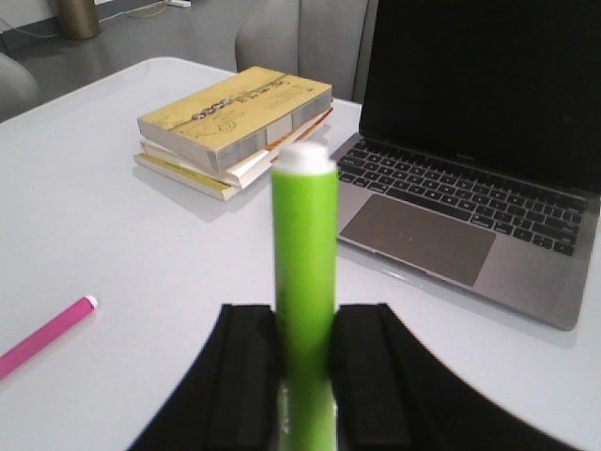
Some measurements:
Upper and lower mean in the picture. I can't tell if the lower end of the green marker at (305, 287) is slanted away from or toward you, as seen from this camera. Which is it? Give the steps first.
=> Ends: lower (306, 450); upper (304, 142)
Axis, upper to lower (right, down, forward): x=0.01, y=0.94, z=0.35
Result: Away
